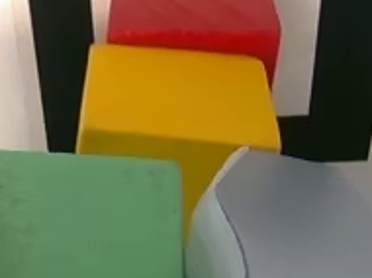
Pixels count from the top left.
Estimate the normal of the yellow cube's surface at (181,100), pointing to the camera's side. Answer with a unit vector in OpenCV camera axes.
x=0.16, y=-0.83, z=-0.54
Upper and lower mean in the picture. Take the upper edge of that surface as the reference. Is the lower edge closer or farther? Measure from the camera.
closer
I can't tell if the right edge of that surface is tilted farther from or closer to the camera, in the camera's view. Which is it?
farther from the camera
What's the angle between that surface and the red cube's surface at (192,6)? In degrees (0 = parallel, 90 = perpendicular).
5 degrees
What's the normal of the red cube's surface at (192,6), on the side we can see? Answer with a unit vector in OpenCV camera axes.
x=0.08, y=-0.81, z=-0.57
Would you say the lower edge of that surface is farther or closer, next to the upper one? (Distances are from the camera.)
closer
